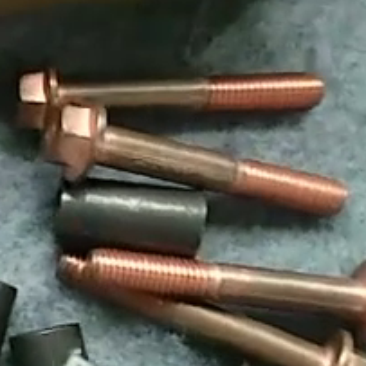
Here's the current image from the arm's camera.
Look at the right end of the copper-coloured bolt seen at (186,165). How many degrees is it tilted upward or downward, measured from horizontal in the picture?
down by 13 deg
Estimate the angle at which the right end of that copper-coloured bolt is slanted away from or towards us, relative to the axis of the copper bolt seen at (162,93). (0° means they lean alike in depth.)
away by 7 deg
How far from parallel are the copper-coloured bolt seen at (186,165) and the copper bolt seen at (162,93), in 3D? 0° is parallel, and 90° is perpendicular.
15 deg
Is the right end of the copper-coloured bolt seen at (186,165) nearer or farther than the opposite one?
farther
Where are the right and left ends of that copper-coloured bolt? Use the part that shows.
(344,201) and (45,133)
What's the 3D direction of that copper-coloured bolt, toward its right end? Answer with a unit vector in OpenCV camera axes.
x=0.86, y=0.23, z=0.47
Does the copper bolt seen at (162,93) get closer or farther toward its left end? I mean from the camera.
closer
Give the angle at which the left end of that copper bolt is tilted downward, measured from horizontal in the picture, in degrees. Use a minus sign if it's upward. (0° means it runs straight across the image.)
0
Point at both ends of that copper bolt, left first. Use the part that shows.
(20,95) and (322,92)
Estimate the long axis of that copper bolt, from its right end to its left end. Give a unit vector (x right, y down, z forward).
x=-0.94, y=-0.02, z=-0.35
